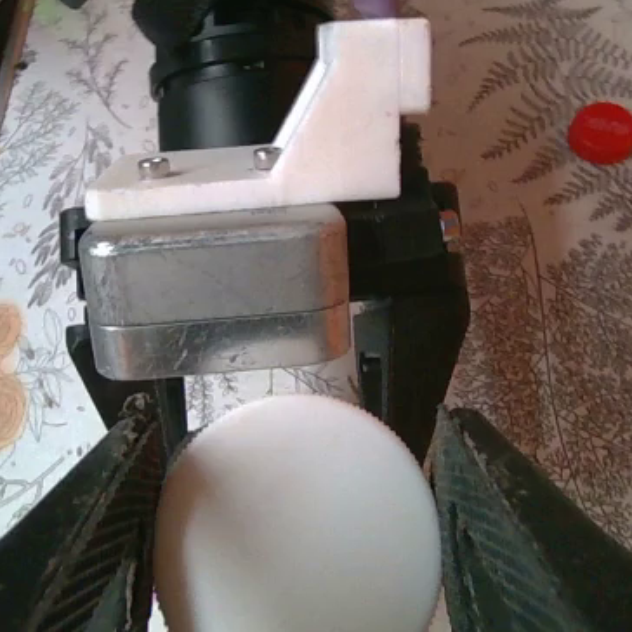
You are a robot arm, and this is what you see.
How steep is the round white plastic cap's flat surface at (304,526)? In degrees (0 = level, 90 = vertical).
11°
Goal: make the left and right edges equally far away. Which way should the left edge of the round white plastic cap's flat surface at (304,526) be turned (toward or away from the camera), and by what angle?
Turn it away from the camera by 1°
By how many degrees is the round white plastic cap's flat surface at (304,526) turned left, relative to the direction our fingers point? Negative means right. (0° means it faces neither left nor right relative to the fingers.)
0
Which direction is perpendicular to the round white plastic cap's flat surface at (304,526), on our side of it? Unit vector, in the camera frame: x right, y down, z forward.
x=0.04, y=-0.18, z=-0.98
